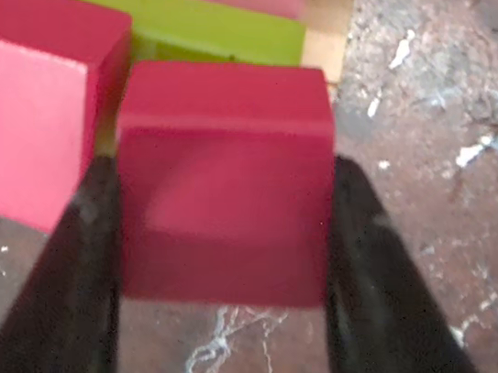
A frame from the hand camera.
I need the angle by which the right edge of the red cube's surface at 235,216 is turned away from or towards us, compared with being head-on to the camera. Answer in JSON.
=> {"direction": "none", "degrees": 0}
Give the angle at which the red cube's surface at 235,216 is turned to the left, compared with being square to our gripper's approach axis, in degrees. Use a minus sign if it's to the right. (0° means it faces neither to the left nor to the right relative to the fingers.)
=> 2
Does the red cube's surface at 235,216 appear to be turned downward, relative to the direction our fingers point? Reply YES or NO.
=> NO
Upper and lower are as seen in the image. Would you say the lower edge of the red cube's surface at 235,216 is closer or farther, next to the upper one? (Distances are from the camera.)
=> farther
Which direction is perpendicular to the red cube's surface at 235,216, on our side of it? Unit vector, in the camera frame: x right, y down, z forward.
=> [0.02, 0.60, -0.80]
